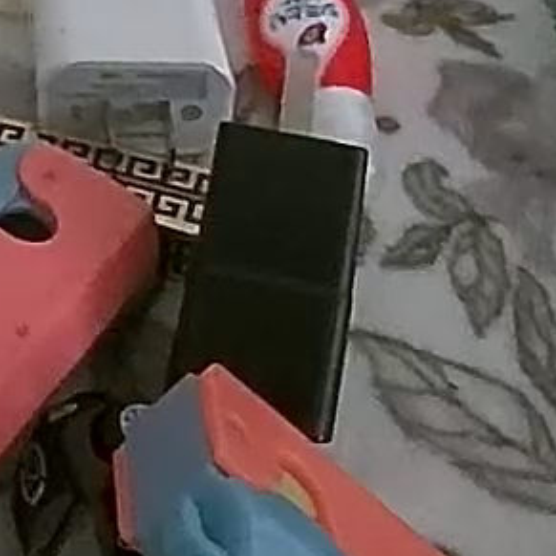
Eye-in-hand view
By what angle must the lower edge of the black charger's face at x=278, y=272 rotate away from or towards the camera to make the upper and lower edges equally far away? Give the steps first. Normal (right, down, forward): [0.04, 0.00, -1.00]
Result: 0 degrees
